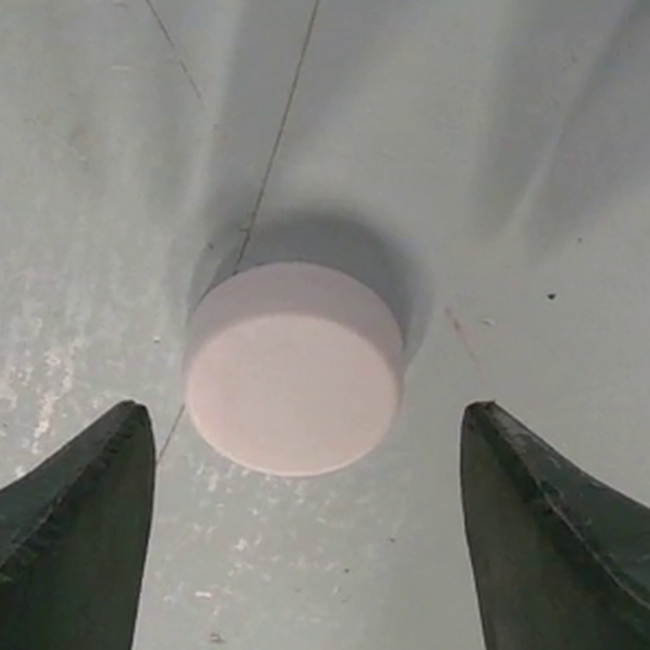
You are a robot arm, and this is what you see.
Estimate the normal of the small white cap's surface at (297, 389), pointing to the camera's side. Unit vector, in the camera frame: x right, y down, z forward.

[-0.02, 0.48, -0.88]

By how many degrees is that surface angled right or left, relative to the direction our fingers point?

left by 2 degrees

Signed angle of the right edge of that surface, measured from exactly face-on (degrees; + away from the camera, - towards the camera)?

-3

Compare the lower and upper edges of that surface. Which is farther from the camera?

lower

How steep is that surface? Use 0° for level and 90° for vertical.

6 degrees

